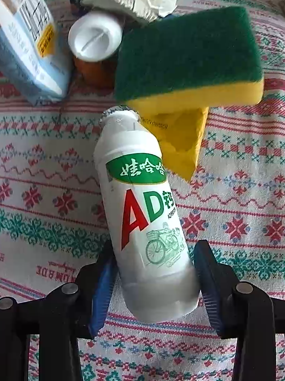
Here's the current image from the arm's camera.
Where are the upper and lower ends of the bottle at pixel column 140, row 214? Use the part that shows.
column 115, row 106 and column 169, row 320

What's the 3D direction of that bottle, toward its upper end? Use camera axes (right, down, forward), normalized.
(-0.24, -0.93, 0.28)

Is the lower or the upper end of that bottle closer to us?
lower

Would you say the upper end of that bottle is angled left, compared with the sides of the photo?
yes

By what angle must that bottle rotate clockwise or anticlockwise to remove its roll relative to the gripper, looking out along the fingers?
turn it 17 degrees clockwise

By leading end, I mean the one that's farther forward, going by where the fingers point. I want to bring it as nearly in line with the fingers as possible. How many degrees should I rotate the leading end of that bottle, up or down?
turn it 59 degrees down

